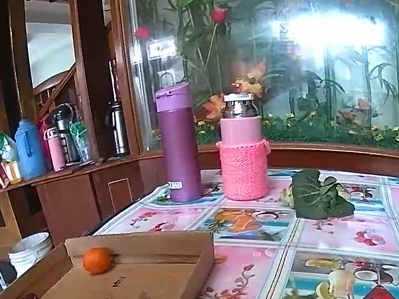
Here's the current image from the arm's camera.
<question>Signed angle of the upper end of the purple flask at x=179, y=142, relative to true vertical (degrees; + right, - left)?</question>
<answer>0</answer>
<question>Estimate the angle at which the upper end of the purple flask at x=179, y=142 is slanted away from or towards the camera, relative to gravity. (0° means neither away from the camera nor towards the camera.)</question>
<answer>1° away</answer>
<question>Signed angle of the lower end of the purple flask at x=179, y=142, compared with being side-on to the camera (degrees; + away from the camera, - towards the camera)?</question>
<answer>5</answer>
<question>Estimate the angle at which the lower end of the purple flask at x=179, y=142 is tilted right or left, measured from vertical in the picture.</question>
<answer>7° right</answer>
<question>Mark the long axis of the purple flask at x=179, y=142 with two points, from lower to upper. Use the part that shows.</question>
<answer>x=187, y=202 and x=172, y=83</answer>
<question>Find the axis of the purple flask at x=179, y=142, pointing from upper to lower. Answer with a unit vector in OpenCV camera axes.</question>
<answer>(0.12, 0.99, 0.11)</answer>
